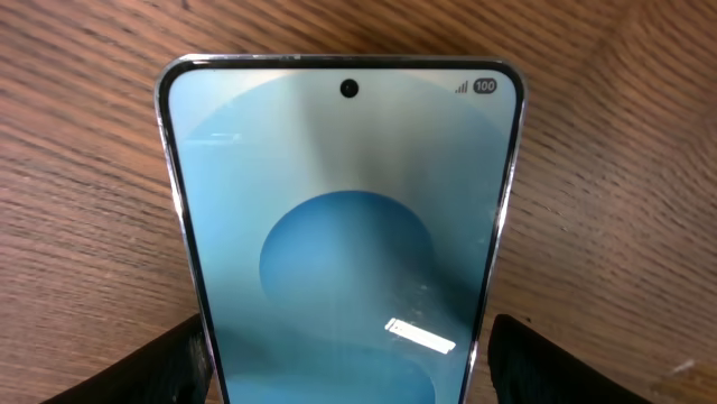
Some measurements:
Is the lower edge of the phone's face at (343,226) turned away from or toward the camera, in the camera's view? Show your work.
Normal (right, down, forward): (0.05, 0.39, -0.92)
Result: away from the camera
